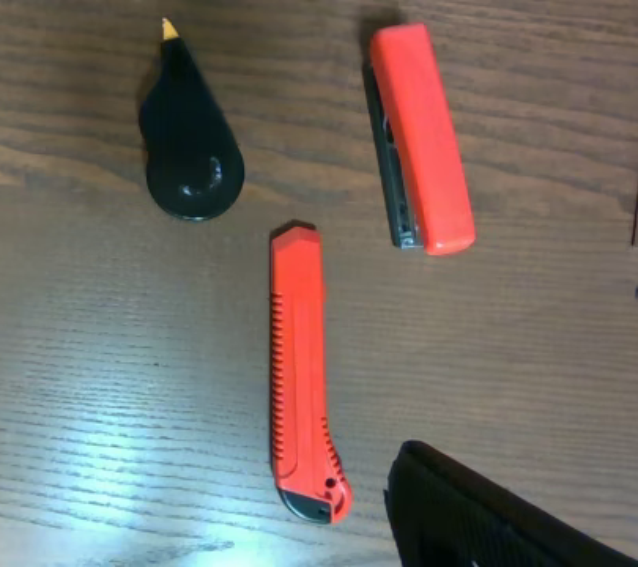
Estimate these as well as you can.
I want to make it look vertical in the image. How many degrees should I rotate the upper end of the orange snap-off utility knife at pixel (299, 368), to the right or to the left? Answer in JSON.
{"turn": "right", "degrees": 3}

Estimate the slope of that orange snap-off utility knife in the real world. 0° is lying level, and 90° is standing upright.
4 degrees

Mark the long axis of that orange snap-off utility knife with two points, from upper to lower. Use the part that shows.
(292, 227) and (307, 521)

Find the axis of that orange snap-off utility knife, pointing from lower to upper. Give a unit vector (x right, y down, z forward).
(-0.05, -1.00, -0.02)

